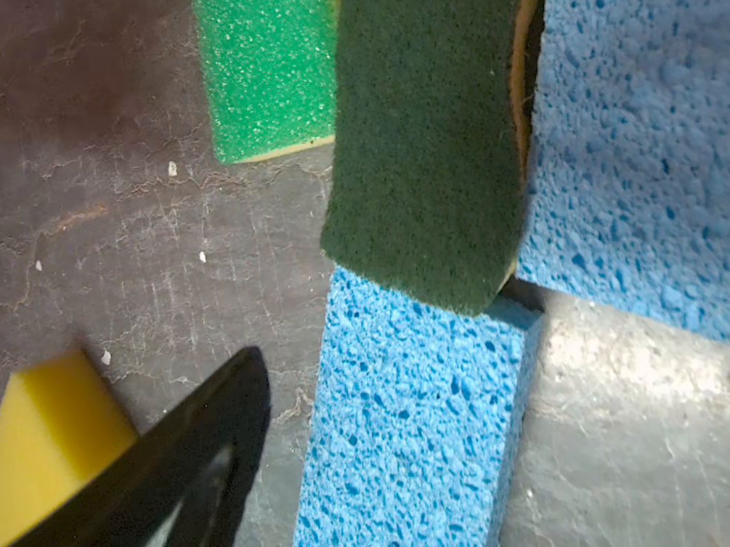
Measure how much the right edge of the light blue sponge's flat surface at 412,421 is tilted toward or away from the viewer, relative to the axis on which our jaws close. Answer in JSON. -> {"direction": "toward", "degrees": 25}
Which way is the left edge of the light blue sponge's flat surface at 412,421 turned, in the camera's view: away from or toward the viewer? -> away
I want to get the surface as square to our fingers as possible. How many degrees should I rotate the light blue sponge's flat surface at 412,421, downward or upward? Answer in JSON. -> {"turn": "down", "degrees": 27}
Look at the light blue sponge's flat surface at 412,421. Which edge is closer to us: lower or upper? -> the upper edge
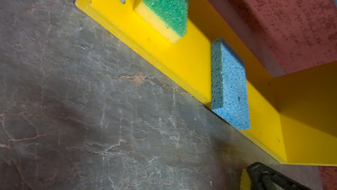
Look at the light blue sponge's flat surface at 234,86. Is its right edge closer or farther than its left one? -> farther
